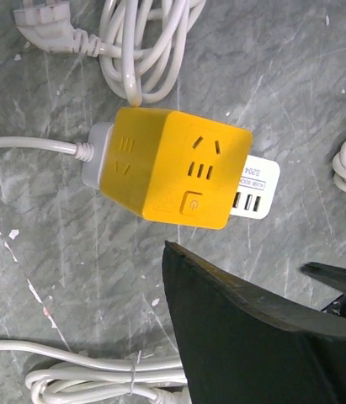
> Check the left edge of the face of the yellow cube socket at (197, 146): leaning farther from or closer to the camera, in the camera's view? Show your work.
Normal (right, down, forward): x=0.56, y=0.24, z=-0.79
Result: Closer.
